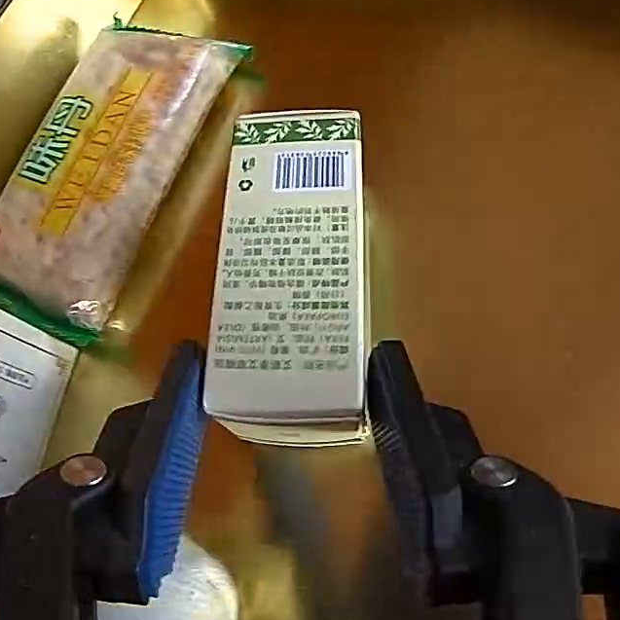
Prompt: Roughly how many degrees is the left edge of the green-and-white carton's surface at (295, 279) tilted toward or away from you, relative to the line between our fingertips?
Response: 10 degrees away from me

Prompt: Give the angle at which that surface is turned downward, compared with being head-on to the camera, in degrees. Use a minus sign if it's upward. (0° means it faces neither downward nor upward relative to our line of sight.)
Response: -23

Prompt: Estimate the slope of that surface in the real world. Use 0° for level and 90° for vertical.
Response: 8 degrees

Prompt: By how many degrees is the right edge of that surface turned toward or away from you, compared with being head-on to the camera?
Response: 9 degrees toward me

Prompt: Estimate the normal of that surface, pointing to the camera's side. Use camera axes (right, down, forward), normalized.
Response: (-0.13, -0.34, -0.93)

